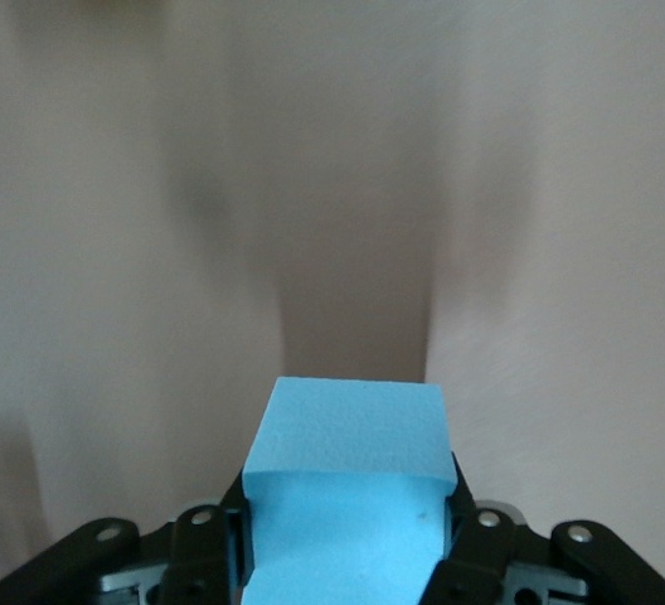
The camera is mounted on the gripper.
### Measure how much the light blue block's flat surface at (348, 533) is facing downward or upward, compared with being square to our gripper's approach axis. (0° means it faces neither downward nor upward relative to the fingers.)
downward by 10 degrees

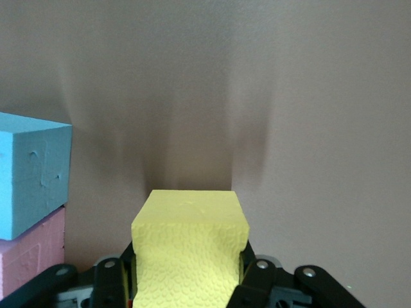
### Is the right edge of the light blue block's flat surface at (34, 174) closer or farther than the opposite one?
farther

